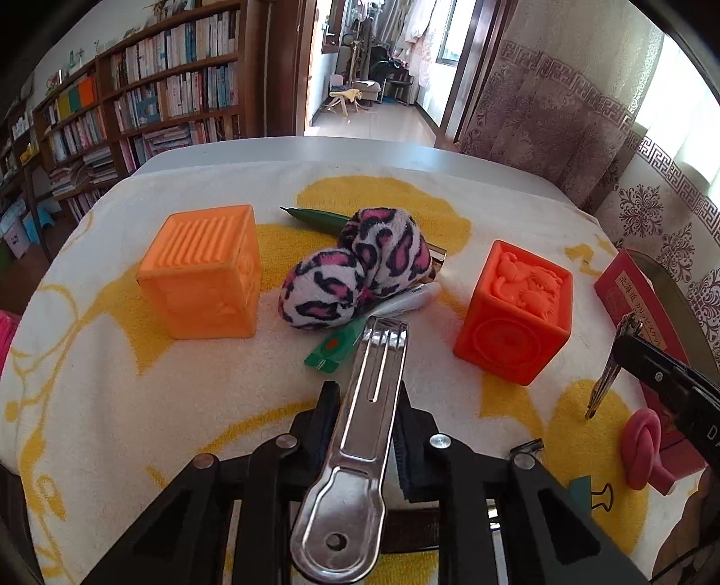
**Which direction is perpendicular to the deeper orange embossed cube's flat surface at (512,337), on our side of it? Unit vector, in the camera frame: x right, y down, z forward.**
(-0.51, 0.61, -0.60)

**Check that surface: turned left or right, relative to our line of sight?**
left

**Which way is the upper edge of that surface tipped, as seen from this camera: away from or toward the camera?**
toward

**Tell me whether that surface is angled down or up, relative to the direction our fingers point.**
down

